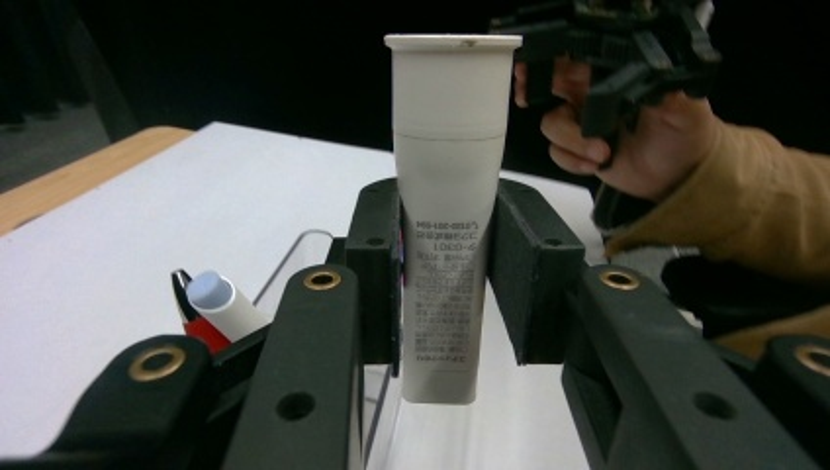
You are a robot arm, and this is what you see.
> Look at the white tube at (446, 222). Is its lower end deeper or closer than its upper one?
deeper
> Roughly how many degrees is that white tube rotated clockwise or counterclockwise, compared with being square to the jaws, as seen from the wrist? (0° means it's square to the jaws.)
0 deg
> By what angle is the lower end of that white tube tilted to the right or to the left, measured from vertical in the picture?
2 deg left
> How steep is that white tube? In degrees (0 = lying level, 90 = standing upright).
82 deg
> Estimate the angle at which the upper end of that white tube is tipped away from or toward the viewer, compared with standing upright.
5 deg away
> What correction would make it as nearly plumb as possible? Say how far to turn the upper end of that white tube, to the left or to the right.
turn it 6 deg right
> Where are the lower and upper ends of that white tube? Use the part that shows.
(439, 404) and (454, 35)
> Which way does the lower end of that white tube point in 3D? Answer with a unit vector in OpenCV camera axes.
x=0.00, y=0.87, z=0.49
